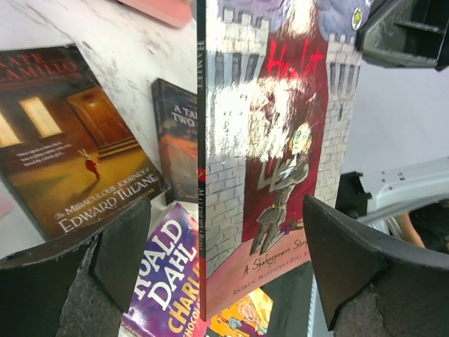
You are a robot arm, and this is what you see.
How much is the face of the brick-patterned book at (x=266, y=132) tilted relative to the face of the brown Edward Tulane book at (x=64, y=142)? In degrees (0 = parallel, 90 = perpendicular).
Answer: 41°
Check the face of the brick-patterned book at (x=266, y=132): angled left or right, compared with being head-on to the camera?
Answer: right
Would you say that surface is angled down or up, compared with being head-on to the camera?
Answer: down
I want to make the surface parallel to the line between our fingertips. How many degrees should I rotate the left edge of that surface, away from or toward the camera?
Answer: turn it 37° away from the camera
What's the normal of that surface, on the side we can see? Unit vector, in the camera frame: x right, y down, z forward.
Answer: (0.59, 0.28, -0.76)
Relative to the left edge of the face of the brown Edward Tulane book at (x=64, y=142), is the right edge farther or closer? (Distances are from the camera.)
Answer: farther
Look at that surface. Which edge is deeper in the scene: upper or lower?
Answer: the upper edge
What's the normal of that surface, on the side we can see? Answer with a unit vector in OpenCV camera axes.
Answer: (0.64, -0.40, -0.65)
